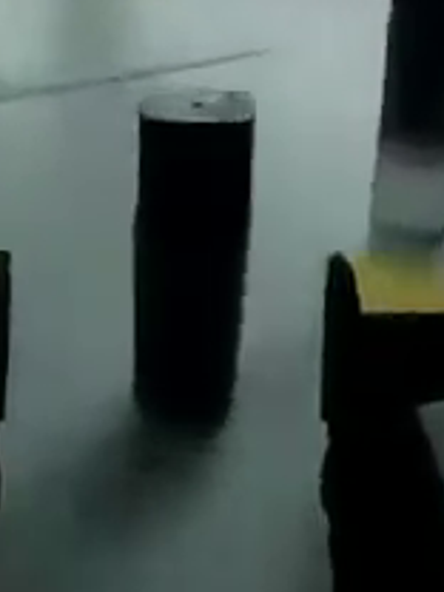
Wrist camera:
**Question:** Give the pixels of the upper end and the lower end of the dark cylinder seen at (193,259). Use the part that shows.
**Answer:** (202,92) and (181,424)

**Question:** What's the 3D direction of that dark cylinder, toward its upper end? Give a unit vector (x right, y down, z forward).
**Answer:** (0.07, -0.80, -0.60)

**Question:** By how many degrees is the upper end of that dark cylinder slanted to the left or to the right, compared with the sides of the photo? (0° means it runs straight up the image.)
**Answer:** 4° right

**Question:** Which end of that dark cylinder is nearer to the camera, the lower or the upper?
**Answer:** upper

